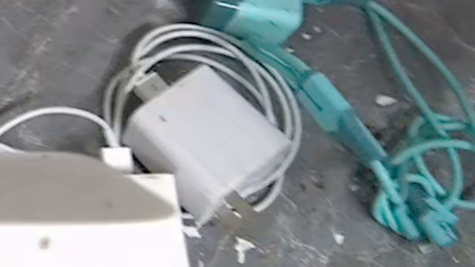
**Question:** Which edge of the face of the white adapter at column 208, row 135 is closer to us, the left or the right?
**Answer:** Left

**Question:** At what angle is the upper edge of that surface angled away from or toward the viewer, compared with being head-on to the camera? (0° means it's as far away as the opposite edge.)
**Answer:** 33 degrees away

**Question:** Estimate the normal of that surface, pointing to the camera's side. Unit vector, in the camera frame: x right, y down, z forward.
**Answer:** [0.32, -0.52, -0.79]

